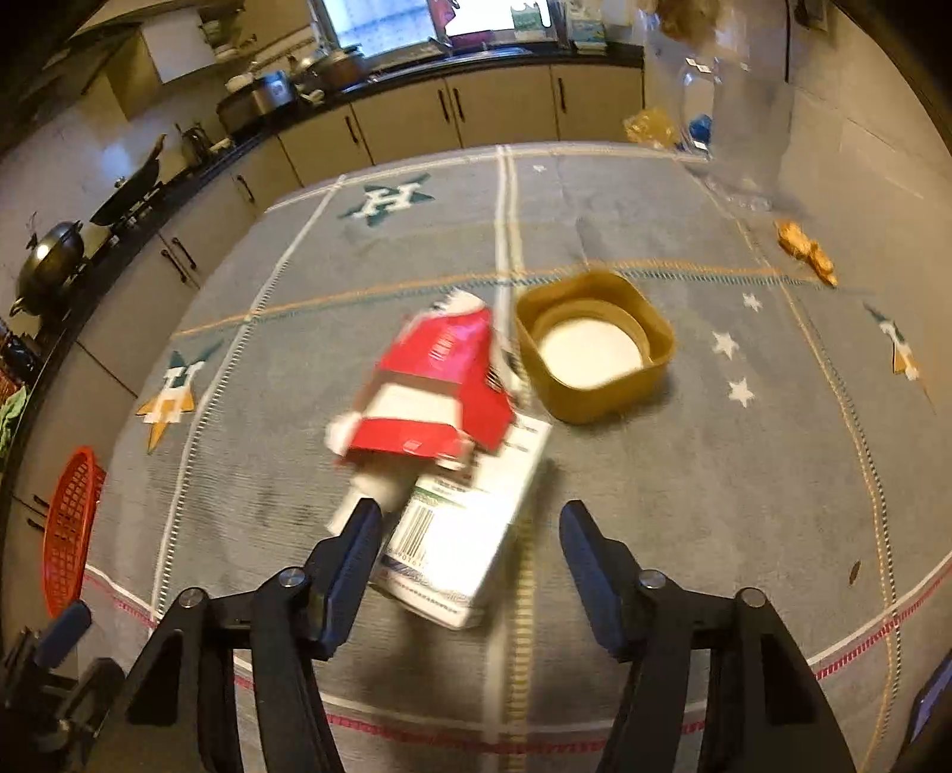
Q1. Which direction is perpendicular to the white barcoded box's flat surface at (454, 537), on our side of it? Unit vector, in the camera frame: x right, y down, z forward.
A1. [-0.17, -0.56, -0.81]

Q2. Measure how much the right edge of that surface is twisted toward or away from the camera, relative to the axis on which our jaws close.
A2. Toward the camera by 11 degrees

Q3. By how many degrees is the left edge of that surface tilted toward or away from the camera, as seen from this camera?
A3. Away from the camera by 13 degrees

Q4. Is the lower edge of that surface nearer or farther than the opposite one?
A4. Nearer

